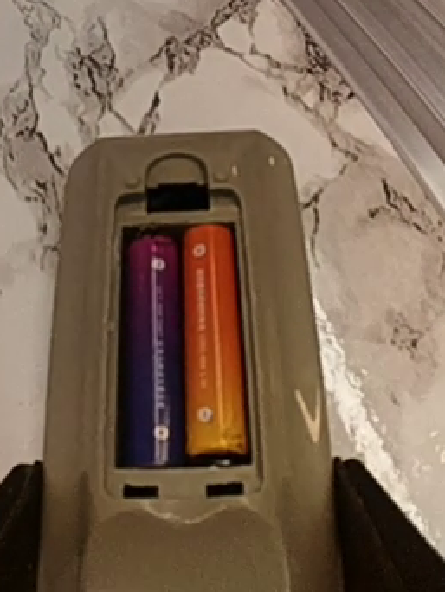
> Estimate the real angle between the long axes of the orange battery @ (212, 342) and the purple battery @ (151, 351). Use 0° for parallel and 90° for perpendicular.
2°
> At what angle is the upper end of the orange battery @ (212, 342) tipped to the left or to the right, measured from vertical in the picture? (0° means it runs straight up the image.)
left by 2°
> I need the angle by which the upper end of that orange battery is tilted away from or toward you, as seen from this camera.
away by 24°
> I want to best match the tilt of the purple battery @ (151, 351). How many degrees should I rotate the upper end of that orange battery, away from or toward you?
turn it toward me by 2°
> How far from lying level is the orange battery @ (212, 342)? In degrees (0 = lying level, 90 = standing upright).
0°
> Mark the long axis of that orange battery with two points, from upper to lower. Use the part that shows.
(208, 225) and (215, 459)
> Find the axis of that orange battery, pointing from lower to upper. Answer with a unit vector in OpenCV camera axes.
(-0.04, -0.89, 0.46)
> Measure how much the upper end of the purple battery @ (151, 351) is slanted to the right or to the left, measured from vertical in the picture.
0°
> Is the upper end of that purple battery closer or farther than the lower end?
farther
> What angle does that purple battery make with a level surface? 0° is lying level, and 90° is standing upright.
1°
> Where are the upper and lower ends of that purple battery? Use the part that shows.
(150, 236) and (152, 466)
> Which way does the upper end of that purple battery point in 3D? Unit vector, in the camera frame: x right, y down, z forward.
(-0.07, -0.90, 0.44)
